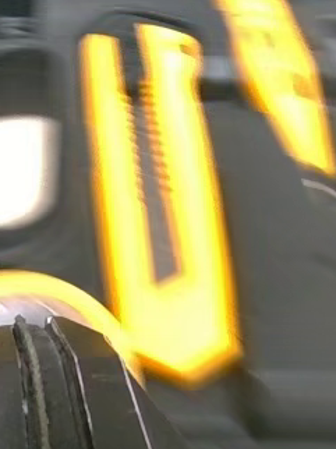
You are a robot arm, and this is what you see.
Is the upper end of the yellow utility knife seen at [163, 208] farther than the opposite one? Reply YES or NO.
YES

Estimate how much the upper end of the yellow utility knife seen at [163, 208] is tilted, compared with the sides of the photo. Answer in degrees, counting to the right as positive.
-8

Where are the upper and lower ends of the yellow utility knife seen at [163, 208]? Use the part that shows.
[135, 22] and [188, 385]

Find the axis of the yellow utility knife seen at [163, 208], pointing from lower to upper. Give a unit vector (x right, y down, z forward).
[-0.11, -0.72, 0.68]

